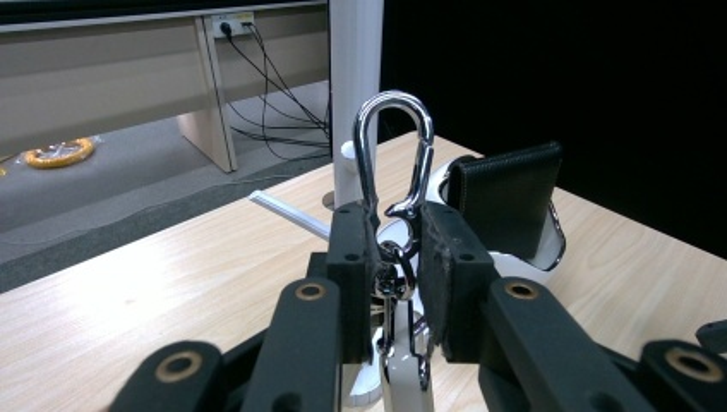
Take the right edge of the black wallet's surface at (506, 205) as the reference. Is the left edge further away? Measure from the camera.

no

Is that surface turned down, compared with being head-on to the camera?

yes

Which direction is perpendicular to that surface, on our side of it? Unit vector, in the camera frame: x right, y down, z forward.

(0.38, 0.44, -0.82)

